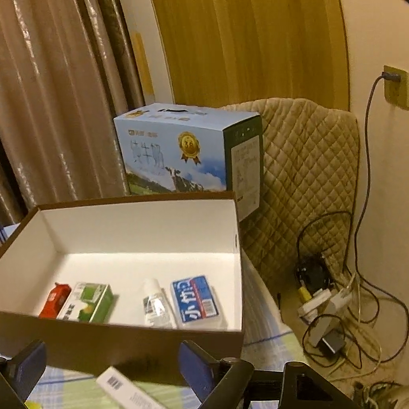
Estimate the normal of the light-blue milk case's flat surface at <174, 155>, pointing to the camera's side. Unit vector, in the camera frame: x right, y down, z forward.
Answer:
(-0.63, 0.41, -0.67)
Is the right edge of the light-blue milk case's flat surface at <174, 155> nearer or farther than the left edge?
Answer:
Nearer.
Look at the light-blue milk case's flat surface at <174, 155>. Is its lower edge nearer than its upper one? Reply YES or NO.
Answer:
NO
